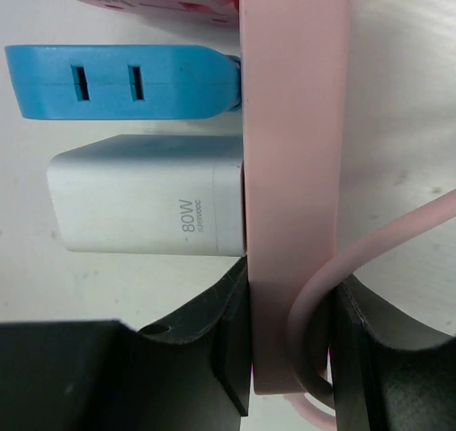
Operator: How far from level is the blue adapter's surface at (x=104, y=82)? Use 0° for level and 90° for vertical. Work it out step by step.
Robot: Normal (right, down, forward): [-0.13, 0.36, -0.92]
Up: [-0.35, 0.40, -0.84]
Result: 14 degrees
